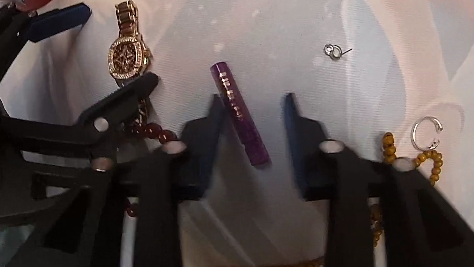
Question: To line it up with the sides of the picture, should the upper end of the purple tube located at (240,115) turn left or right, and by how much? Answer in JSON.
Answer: {"turn": "right", "degrees": 23}

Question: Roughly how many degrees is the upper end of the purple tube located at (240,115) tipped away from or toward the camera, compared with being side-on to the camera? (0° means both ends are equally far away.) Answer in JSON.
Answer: {"direction": "none", "degrees": 0}

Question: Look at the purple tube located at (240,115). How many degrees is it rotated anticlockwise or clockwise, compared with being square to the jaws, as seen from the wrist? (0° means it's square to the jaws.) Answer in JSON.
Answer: {"direction": "anticlockwise", "degrees": 26}

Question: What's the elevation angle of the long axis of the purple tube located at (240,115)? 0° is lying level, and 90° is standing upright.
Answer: 1°

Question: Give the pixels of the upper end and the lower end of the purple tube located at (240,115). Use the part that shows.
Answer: (218,61) and (263,167)

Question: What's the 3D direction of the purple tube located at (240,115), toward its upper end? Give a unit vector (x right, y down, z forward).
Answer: x=-0.38, y=-0.92, z=-0.07

